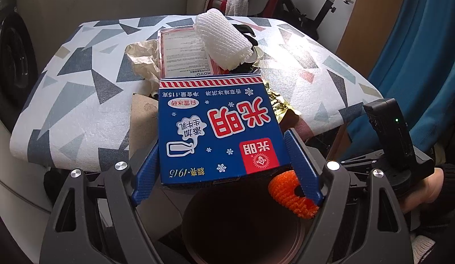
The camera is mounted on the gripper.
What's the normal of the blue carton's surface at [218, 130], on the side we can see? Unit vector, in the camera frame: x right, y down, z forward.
[0.17, -0.40, -0.90]
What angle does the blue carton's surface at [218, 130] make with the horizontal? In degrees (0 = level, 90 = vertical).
11°
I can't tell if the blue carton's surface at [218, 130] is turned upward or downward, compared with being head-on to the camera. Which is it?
up
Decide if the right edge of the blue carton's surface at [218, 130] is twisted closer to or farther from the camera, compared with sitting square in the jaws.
farther
